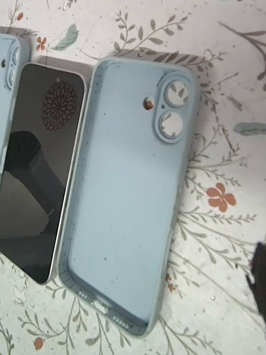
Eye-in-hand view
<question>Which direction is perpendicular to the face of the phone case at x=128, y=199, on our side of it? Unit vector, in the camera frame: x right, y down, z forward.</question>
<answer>x=-0.49, y=0.12, z=-0.86</answer>
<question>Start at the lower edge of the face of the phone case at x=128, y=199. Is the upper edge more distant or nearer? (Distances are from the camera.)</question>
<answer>Nearer</answer>
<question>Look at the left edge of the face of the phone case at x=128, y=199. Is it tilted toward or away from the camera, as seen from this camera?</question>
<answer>Away</answer>
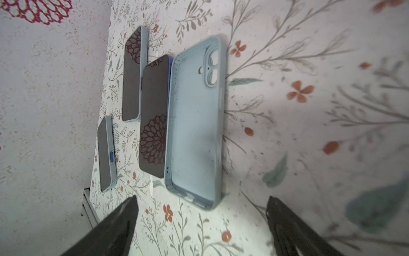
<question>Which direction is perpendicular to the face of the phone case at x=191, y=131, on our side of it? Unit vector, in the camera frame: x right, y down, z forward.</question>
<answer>x=-0.67, y=-0.06, z=-0.74</answer>
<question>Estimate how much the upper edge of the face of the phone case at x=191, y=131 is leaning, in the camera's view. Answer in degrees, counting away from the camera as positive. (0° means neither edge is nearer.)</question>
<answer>4</answer>
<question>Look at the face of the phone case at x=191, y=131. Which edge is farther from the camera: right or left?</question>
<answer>Left</answer>
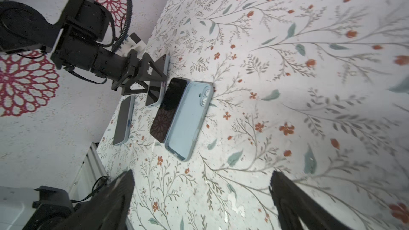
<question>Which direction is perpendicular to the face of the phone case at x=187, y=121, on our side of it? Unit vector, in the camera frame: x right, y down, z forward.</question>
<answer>x=-0.59, y=-0.28, z=-0.76</answer>
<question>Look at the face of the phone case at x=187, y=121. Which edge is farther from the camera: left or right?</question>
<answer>Left</answer>
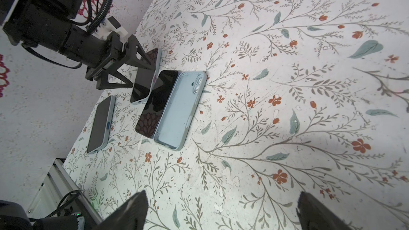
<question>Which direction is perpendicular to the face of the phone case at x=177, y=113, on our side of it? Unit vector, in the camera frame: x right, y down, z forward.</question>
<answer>x=-0.56, y=-0.37, z=-0.74</answer>
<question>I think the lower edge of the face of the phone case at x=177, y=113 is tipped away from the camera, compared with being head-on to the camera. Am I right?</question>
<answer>No</answer>
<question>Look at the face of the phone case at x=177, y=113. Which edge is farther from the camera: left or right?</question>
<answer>Left</answer>
